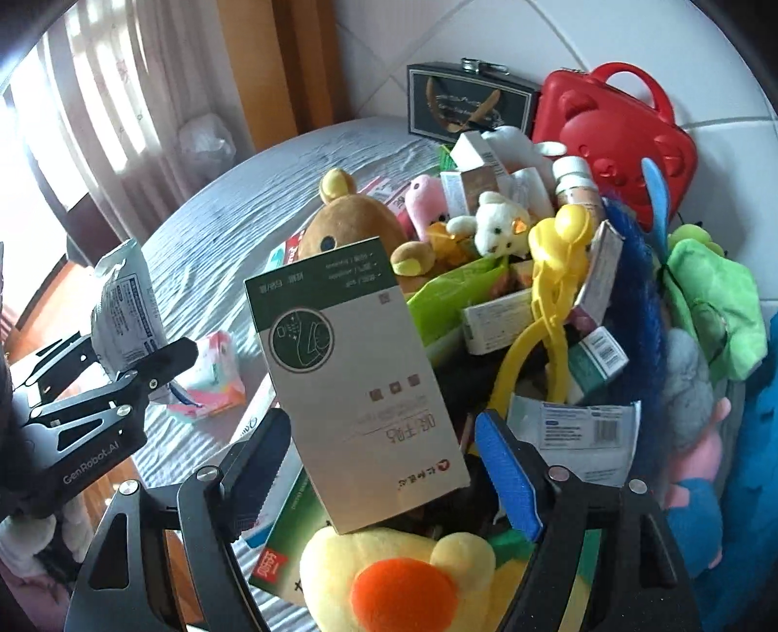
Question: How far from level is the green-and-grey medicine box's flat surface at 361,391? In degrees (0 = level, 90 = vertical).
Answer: 27°

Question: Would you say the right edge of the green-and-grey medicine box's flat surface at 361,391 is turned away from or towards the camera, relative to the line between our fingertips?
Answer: away

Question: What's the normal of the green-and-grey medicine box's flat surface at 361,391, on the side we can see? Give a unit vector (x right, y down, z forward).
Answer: [0.18, -0.18, -0.97]

